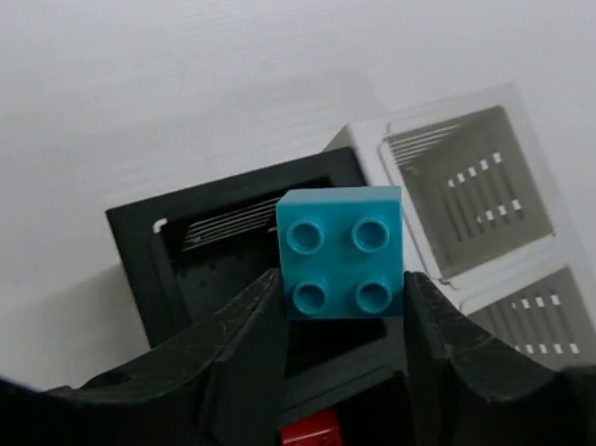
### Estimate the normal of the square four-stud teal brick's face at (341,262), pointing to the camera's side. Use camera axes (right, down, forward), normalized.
[-0.16, 0.22, -0.96]

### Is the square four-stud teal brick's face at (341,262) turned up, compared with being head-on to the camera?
No

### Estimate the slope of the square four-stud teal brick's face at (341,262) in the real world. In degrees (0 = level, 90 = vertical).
35 degrees

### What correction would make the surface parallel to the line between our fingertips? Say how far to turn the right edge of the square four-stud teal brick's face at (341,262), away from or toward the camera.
Turn it 2 degrees away from the camera

